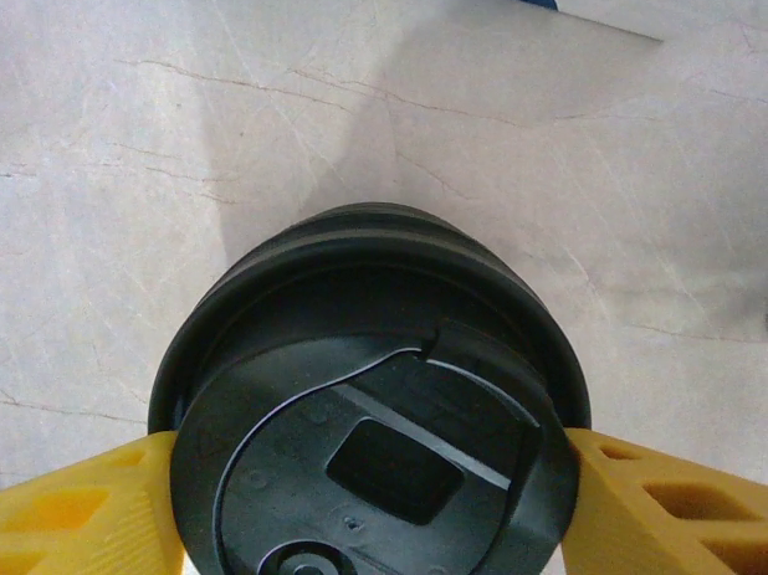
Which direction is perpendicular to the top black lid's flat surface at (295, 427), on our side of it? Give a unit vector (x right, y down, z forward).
x=0.01, y=0.29, z=-0.96
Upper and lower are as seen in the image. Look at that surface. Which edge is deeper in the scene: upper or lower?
the lower edge
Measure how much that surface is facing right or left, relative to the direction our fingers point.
1 degree left
